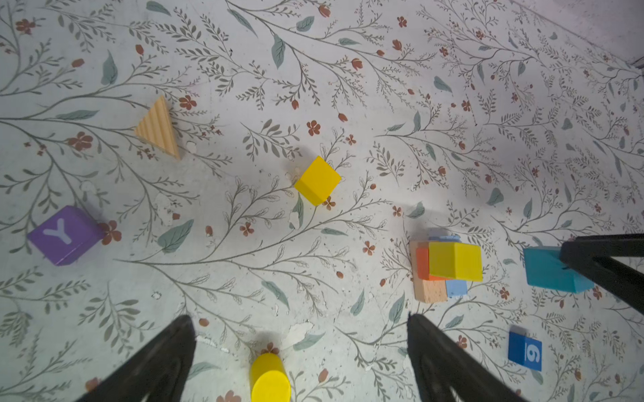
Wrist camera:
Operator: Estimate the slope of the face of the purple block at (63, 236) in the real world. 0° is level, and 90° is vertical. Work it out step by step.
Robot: Normal (right, down, forward): [0.32, -0.18, -0.93]
Up: [0.34, -0.18, -0.93]
Result: 1 degree.
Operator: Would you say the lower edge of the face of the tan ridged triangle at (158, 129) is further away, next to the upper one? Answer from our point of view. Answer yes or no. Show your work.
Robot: Normal (right, down, forward): [0.35, -0.18, -0.92]
Result: No.
